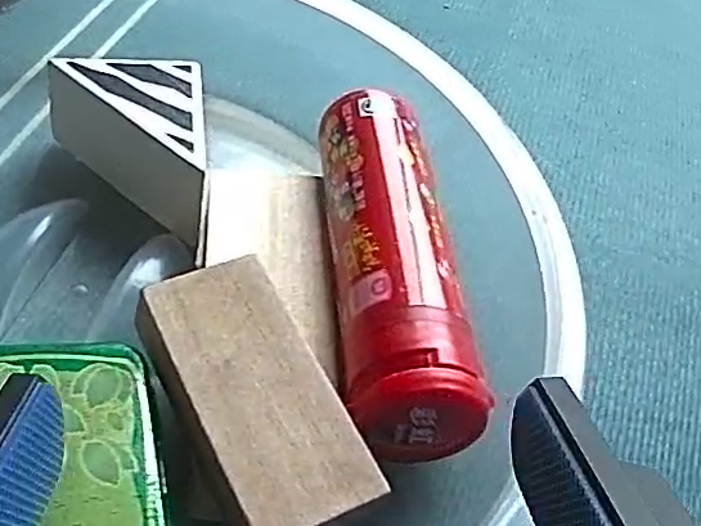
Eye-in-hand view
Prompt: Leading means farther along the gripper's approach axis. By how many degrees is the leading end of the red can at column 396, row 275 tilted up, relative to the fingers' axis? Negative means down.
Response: 30

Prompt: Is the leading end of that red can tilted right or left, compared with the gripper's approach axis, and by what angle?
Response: Left by 2 degrees.

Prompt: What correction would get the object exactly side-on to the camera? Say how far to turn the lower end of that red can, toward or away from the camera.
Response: Turn it away from the camera by 38 degrees.

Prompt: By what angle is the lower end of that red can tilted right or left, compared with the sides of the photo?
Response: Right by 9 degrees.

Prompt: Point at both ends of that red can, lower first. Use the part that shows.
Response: column 424, row 463 and column 364, row 88

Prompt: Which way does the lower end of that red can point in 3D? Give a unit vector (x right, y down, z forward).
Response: (0.09, 0.79, -0.61)

